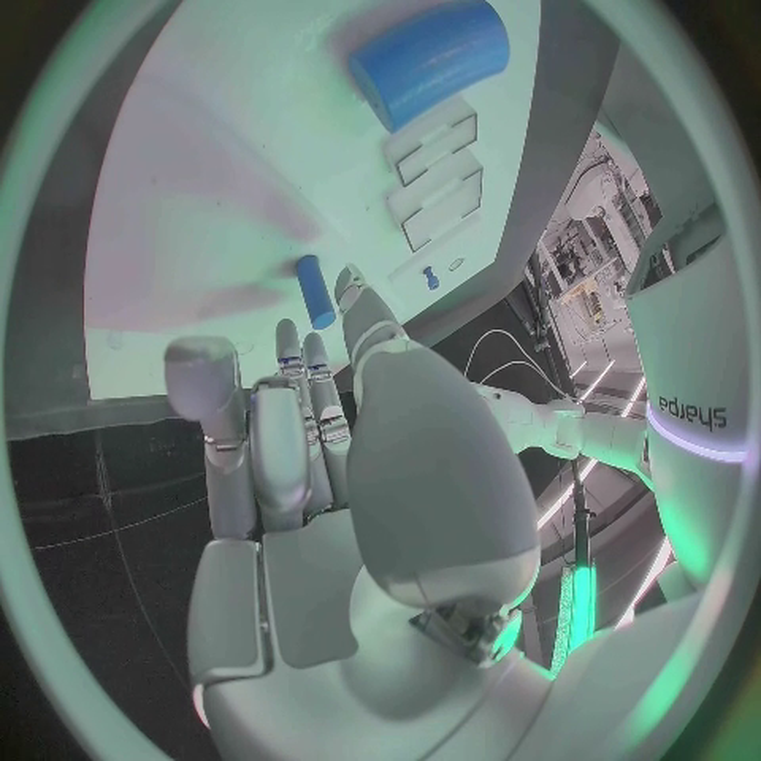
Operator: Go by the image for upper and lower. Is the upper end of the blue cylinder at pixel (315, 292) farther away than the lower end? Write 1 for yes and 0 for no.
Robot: 1
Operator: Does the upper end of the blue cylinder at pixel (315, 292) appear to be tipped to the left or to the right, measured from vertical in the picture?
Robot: left
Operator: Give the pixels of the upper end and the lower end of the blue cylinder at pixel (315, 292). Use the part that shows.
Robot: (304, 257) and (327, 327)
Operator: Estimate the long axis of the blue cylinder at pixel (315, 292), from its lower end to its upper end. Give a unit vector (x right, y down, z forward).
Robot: x=-0.42, y=-0.89, z=0.15
